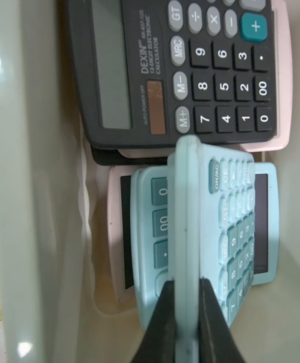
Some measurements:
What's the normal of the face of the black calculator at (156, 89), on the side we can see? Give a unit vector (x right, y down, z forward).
[0.22, 0.09, -0.97]
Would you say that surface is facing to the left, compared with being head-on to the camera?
no
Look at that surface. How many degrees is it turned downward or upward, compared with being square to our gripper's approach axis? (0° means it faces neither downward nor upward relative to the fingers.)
up by 22°
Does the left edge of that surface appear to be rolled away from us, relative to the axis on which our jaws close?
no
